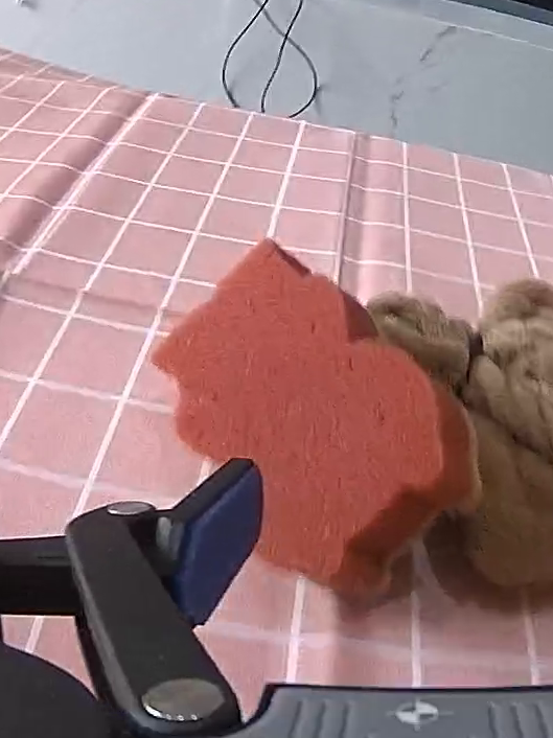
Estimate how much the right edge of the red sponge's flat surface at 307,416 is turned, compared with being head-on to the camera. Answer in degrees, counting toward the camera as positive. 38
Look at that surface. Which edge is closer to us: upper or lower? The lower edge.
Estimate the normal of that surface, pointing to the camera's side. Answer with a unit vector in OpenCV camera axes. (-0.62, -0.34, -0.71)
